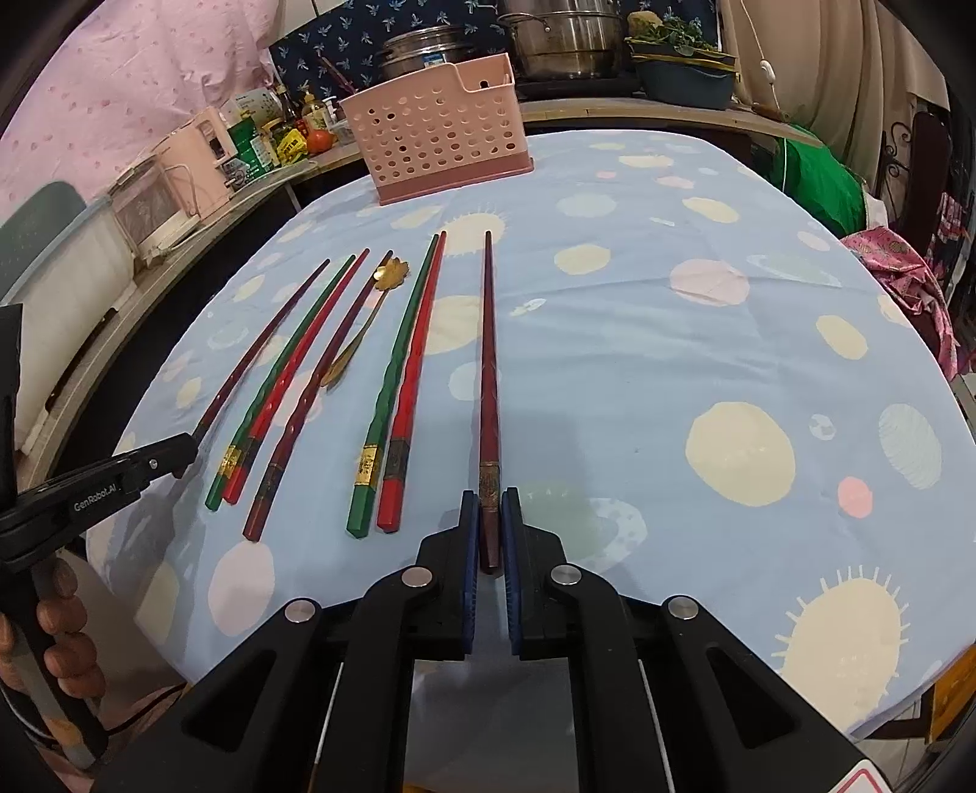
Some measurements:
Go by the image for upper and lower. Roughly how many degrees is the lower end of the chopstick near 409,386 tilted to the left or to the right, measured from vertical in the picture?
11° to the left
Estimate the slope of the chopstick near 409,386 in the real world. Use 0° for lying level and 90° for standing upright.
0°
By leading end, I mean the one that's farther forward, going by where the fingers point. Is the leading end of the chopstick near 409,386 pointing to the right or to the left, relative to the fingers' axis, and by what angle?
0°
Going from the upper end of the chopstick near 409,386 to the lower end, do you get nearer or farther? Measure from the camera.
Nearer
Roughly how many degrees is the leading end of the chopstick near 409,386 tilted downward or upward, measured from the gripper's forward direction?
37° upward
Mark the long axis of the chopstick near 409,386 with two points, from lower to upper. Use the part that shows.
386,532 and 441,243
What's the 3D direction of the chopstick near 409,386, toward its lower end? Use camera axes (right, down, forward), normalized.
x=-0.01, y=0.76, z=-0.65
